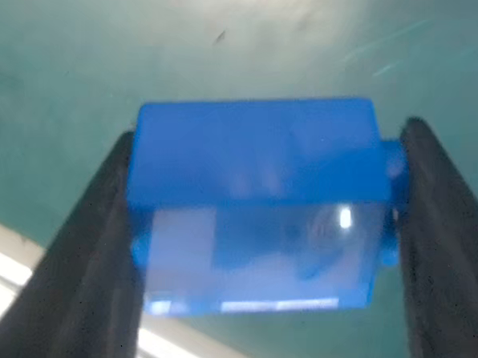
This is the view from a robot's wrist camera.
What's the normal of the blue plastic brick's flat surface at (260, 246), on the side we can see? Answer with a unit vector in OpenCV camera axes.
[0.02, 0.78, -0.62]
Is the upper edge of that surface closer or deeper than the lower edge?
Closer.
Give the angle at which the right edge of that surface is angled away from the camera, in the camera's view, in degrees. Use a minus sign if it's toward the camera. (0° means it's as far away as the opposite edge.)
5
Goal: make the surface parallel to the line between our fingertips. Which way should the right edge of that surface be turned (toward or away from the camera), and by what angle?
Turn it toward the camera by 2 deg.
